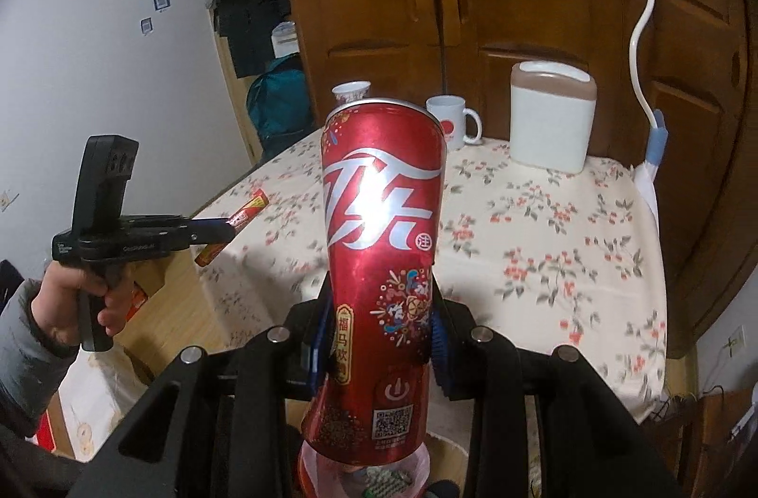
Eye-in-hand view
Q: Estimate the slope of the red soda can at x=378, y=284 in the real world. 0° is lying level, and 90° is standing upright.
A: 40 degrees
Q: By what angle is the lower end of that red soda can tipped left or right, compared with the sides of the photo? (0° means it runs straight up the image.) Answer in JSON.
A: {"direction": "left", "degrees": 2}
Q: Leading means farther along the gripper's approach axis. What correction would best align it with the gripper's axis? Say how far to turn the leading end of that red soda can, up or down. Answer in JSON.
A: {"turn": "down", "degrees": 63}
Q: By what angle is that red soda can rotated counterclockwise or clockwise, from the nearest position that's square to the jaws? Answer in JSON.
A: {"direction": "clockwise", "degrees": 2}
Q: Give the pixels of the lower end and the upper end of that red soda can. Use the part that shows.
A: x=372, y=467 and x=382, y=98
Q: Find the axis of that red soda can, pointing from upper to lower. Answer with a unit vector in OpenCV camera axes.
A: (-0.03, 1.00, -0.08)
